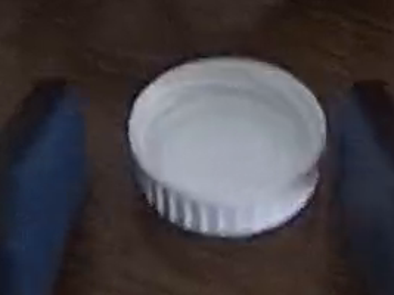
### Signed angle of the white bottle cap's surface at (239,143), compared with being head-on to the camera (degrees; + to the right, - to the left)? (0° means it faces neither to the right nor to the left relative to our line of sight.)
-1

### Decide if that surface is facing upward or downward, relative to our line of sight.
upward

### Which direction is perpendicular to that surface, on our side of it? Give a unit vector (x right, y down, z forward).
x=-0.04, y=-0.61, z=-0.79

